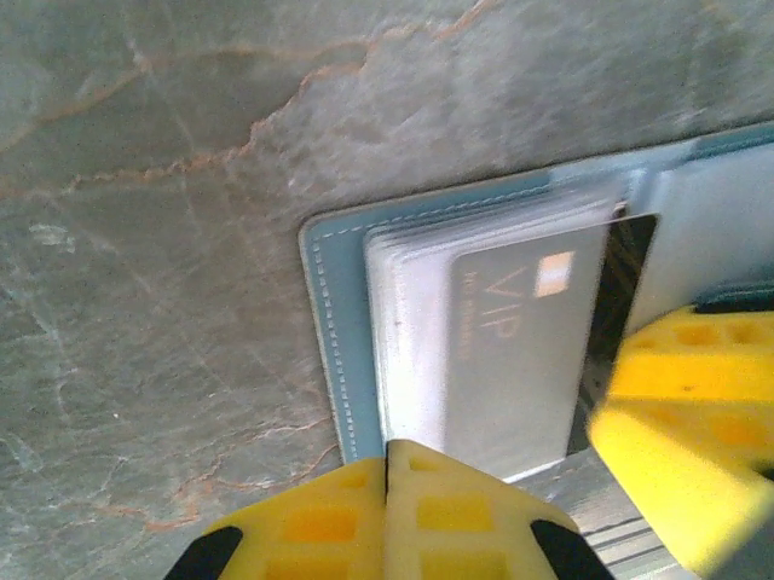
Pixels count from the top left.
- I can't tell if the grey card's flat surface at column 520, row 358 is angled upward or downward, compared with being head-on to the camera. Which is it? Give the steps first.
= Normal (right, down, forward): [0.34, 0.51, -0.79]
Result: Down
